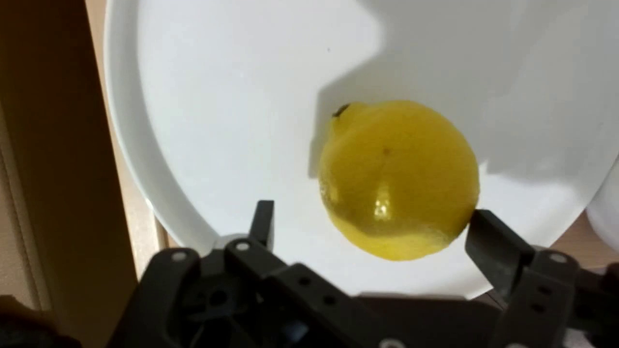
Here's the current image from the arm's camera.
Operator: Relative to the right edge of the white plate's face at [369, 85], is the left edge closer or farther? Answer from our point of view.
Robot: closer
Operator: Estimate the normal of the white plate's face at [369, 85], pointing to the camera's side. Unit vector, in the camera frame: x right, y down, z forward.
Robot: (0.08, 0.26, -0.96)
